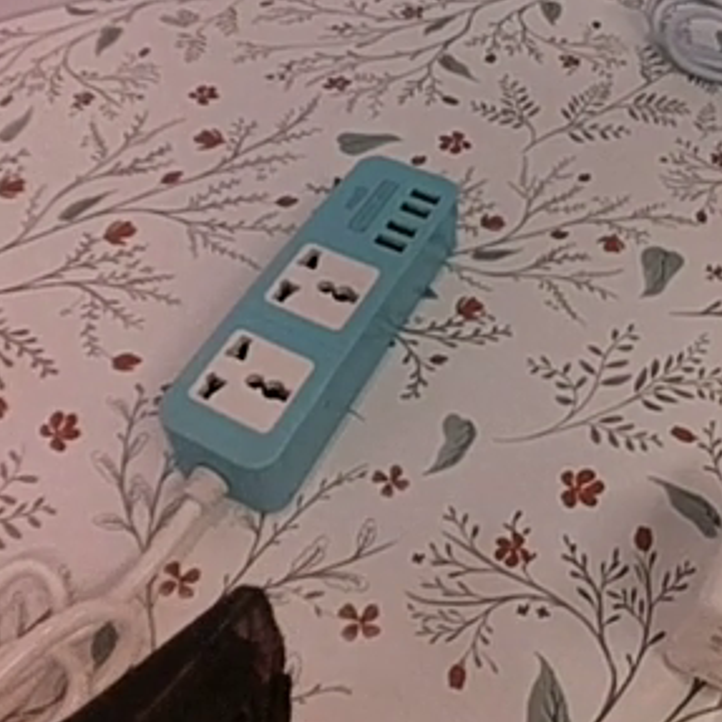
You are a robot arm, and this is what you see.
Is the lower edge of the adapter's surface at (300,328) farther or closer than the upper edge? Closer
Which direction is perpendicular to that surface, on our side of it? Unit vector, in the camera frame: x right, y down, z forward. (-0.02, -0.59, -0.80)
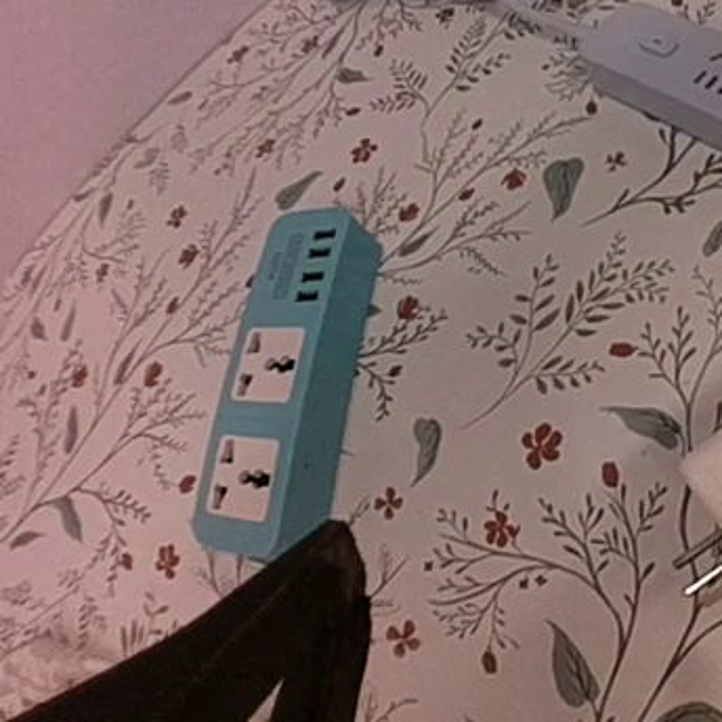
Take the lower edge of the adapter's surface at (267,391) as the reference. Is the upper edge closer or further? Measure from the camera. Further
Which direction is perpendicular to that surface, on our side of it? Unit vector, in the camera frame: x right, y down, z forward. (-0.52, -0.38, -0.77)
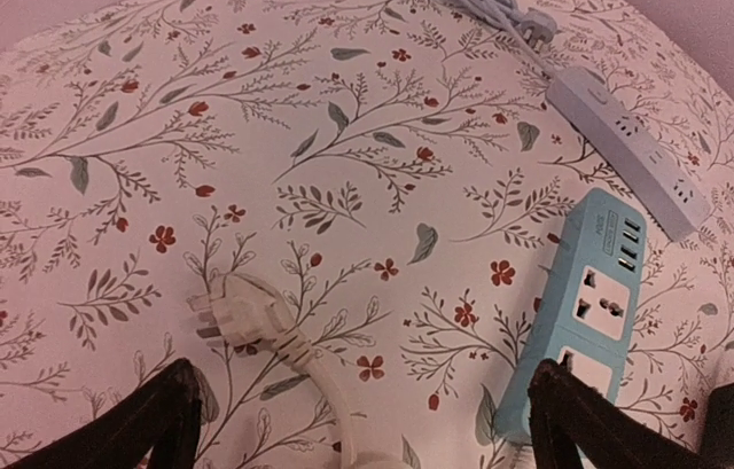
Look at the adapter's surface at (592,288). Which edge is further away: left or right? Right
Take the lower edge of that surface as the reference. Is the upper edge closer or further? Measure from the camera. Further
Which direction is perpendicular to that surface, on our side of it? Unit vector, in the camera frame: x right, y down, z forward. (0.09, -0.47, -0.88)
